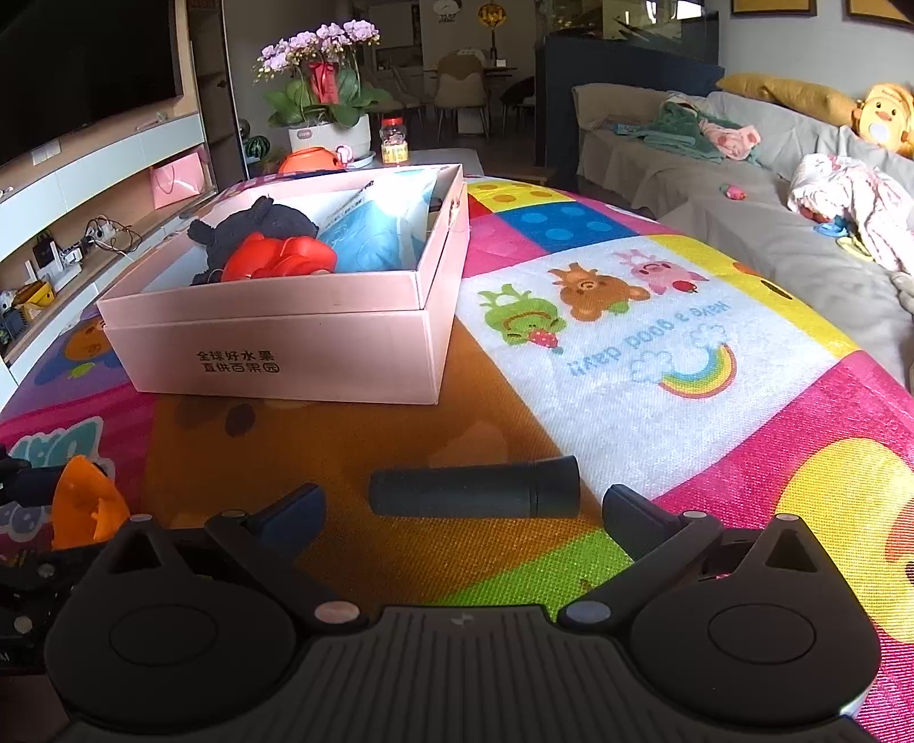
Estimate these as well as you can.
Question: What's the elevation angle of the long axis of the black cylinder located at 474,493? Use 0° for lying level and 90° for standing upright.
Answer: 9 degrees

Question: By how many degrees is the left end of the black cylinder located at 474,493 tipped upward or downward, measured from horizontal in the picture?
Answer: downward by 3 degrees

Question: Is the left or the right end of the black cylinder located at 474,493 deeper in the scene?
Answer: the left end

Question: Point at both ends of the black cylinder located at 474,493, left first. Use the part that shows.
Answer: 369,496 and 579,486

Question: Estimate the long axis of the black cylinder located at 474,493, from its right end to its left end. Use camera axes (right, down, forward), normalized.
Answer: [-0.97, 0.10, 0.21]

